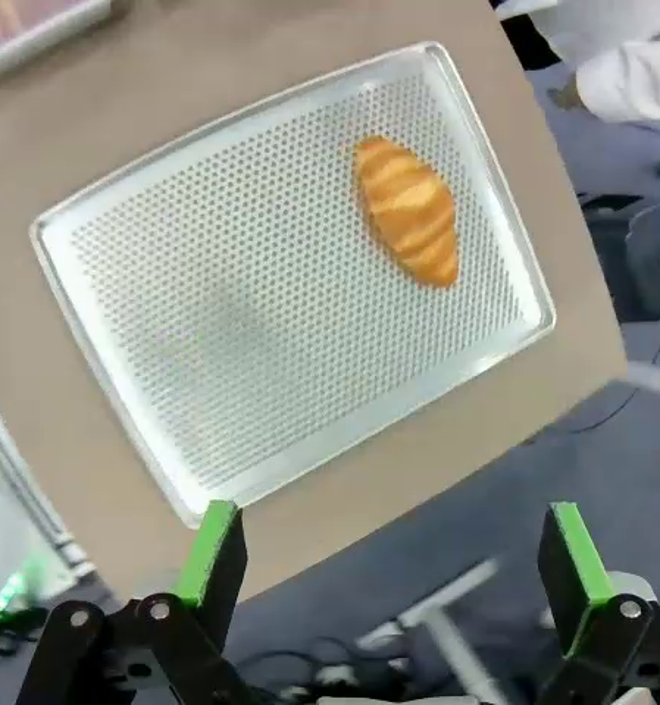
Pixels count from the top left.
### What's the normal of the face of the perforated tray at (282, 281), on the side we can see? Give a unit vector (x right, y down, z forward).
x=0.20, y=0.13, z=-0.97

